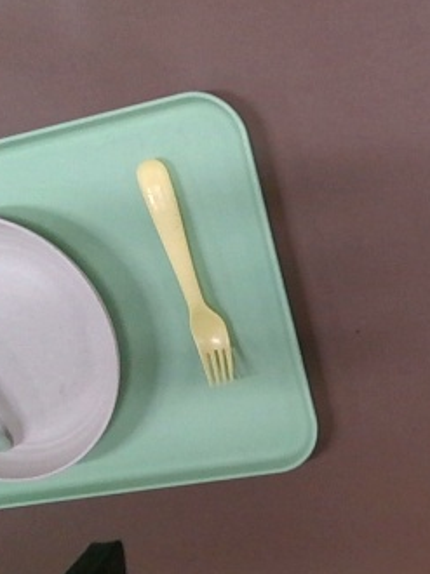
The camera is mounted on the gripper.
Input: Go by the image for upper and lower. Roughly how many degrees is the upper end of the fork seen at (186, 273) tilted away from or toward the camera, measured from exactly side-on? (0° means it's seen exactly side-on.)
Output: Toward by 6°.
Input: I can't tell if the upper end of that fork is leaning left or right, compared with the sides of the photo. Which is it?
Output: Left.
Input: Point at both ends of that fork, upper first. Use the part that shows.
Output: (145, 160) and (225, 382)
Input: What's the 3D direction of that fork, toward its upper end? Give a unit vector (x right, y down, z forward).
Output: (-0.32, -0.94, -0.14)
